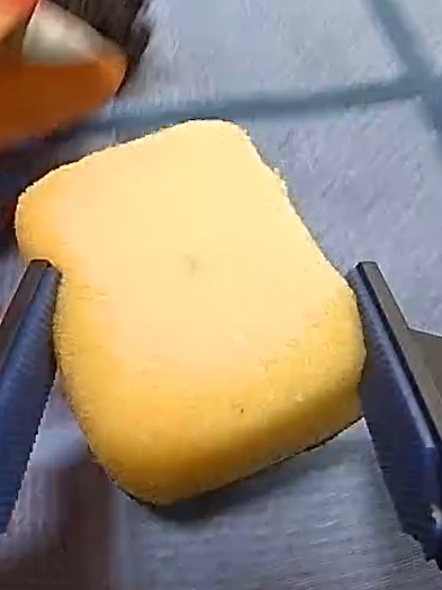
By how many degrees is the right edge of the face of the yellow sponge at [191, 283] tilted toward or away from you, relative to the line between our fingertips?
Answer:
5 degrees toward.
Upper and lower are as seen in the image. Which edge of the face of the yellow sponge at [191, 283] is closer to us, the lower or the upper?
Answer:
Lower.
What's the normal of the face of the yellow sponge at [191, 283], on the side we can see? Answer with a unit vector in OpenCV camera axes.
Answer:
(-0.06, -0.51, -0.86)
